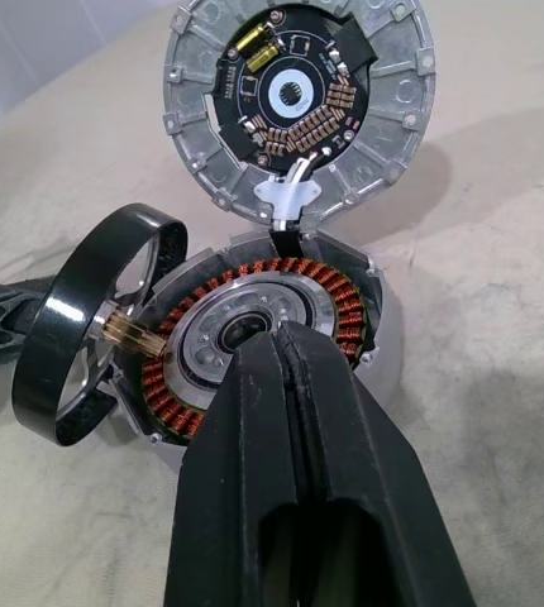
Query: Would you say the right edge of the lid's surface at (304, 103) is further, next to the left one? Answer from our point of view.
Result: nope
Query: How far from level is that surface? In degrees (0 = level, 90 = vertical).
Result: 66 degrees
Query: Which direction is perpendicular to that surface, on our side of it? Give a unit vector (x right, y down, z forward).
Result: (-0.27, 0.41, -0.87)
